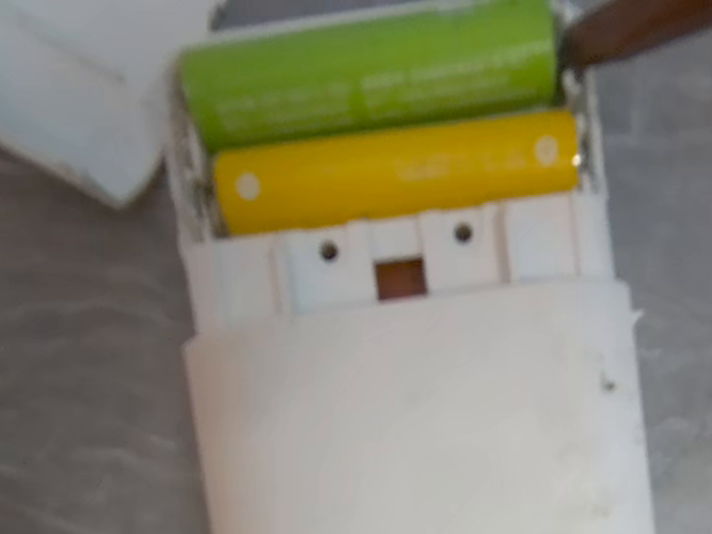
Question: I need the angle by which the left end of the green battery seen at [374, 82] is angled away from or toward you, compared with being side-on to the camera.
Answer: 6 deg away from me.

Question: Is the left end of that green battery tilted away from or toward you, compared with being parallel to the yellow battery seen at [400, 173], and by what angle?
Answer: 3 deg away from me.

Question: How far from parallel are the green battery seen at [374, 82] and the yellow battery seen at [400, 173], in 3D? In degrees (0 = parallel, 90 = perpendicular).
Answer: 4 deg.

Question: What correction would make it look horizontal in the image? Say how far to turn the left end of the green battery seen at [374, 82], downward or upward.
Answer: Turn it 4 deg upward.

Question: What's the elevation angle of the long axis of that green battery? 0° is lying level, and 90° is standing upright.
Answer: 1 deg.

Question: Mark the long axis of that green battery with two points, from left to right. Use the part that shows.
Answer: [182, 94] and [556, 70]

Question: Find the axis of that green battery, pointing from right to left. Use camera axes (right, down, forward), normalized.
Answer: [-0.98, 0.10, 0.16]

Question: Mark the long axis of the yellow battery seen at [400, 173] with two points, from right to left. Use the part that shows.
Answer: [578, 147] and [217, 199]

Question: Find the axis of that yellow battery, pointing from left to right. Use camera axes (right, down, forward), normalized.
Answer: [0.98, -0.16, -0.12]

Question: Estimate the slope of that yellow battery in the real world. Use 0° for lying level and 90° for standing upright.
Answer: 1 deg.

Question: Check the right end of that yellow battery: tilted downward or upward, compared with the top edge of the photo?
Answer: Upward.

